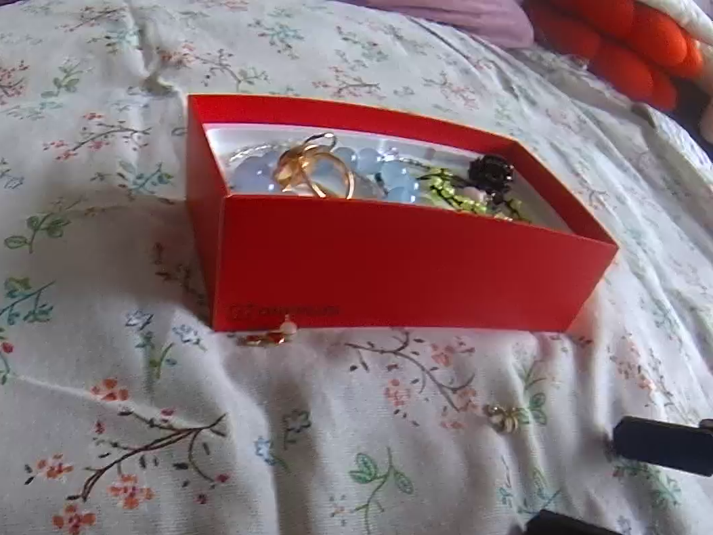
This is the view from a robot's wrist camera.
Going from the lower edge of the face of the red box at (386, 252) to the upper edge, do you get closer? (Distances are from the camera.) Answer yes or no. Yes.
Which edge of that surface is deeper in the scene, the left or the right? Right.
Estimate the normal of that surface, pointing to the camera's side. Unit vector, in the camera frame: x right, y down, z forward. x=0.31, y=0.61, z=-0.72
